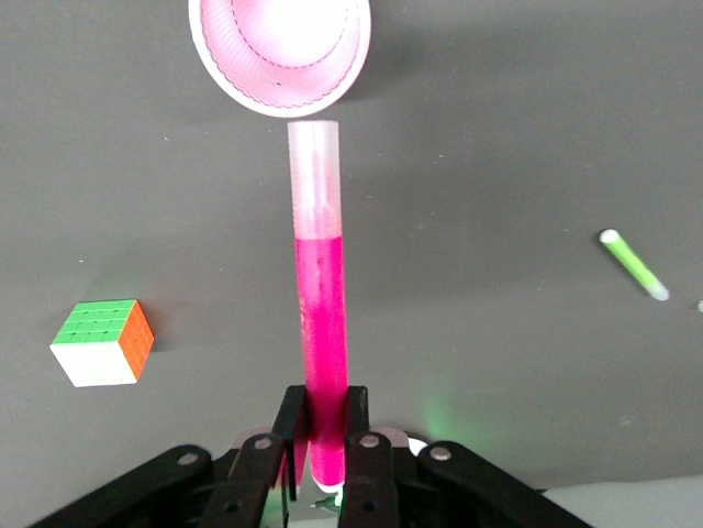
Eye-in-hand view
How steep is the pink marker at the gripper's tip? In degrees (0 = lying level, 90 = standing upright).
25°
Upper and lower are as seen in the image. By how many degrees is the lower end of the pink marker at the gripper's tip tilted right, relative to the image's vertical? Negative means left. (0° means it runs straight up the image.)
3
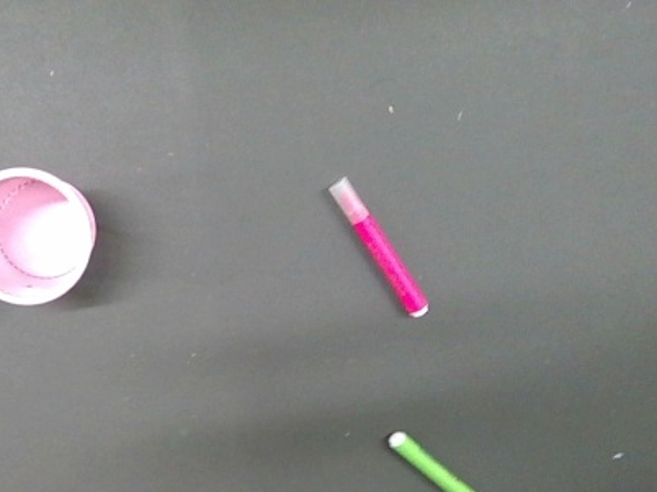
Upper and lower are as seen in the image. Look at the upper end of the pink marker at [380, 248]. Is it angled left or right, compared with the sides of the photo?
left
